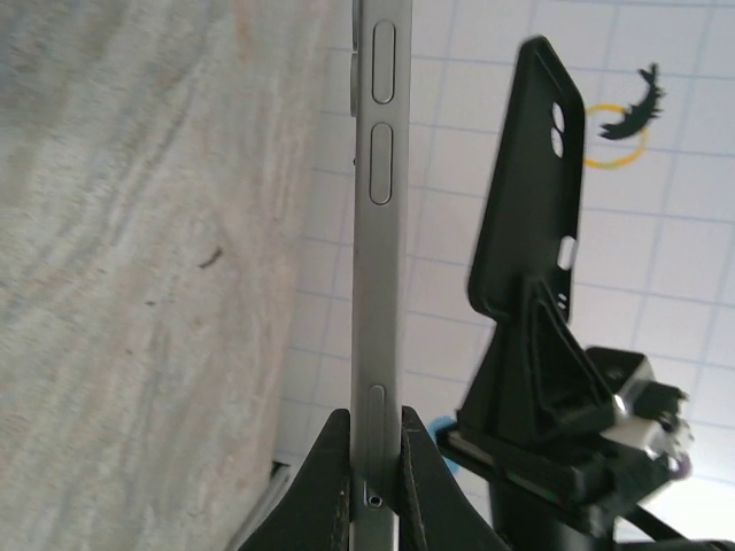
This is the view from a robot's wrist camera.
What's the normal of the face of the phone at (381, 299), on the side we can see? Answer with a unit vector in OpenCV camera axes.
(0.00, 0.06, -1.00)
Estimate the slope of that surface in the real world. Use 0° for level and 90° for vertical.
81°
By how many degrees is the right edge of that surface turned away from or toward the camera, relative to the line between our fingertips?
0°
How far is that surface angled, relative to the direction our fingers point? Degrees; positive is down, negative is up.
-24
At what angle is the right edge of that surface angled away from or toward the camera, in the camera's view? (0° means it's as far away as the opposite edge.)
2° away
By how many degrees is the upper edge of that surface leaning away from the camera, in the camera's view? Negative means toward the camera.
-7
